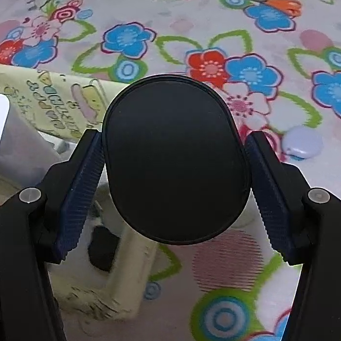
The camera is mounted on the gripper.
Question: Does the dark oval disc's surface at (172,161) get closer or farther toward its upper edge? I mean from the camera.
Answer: Farther.

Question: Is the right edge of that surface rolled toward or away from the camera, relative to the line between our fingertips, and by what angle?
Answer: Toward by 3°.

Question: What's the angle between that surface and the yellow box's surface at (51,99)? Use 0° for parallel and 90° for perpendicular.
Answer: 73°.

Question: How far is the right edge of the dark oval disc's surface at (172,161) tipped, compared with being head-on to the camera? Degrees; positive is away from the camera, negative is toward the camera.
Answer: -3

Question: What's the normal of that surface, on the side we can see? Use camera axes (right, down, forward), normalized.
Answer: (-0.05, -0.30, -0.95)

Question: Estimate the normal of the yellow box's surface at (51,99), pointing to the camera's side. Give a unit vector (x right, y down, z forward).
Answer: (-0.21, 0.81, -0.55)

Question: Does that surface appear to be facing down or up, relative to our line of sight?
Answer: Down.

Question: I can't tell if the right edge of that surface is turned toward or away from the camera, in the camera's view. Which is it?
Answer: Toward.

